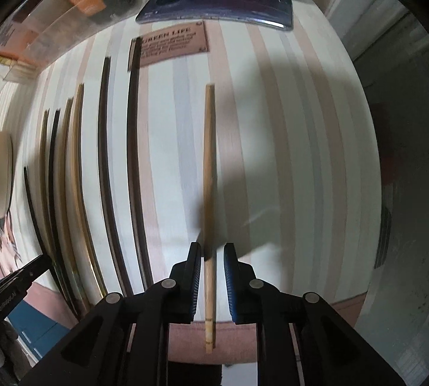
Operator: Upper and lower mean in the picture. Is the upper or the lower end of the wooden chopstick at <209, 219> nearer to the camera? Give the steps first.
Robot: Ends: upper <209, 84>; lower <210, 353>
Axis, lower to upper (right, down, forward): (0.00, -0.99, -0.12)
Result: the upper end
